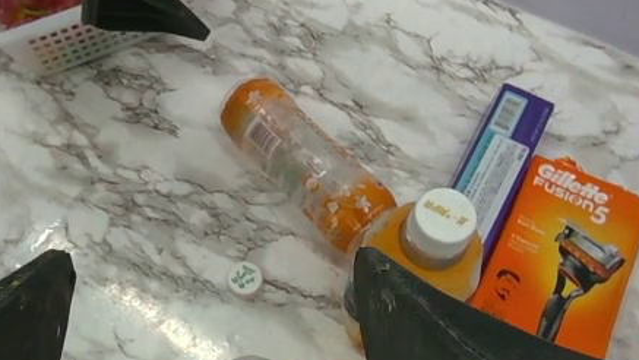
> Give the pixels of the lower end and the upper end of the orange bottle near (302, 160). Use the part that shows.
(372, 232) and (234, 90)
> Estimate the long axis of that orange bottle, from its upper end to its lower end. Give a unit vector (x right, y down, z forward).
[0.64, 0.66, -0.38]
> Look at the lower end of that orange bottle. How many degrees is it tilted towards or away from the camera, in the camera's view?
26° towards the camera
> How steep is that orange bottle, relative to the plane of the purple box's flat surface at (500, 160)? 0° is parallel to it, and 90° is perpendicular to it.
4°
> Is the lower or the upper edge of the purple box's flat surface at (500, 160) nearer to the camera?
the lower edge
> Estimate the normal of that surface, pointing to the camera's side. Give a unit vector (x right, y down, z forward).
[0.06, -0.47, -0.88]
